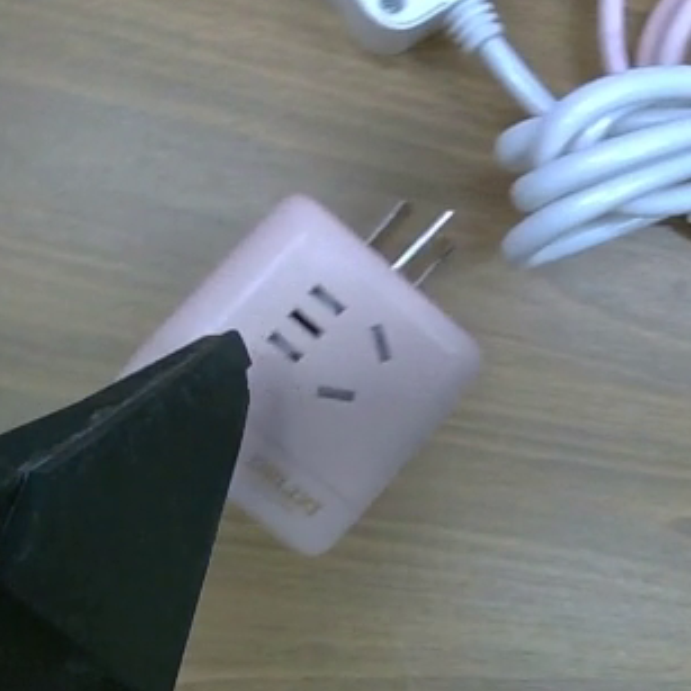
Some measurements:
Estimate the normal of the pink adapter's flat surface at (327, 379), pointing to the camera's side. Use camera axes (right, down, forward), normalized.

[0.07, 0.05, -1.00]

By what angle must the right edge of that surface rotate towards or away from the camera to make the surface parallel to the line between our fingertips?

turn it towards the camera by 16 deg

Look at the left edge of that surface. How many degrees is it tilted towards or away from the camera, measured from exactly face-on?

towards by 3 deg

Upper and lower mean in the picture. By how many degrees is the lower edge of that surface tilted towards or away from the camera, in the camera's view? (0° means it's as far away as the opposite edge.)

away by 5 deg

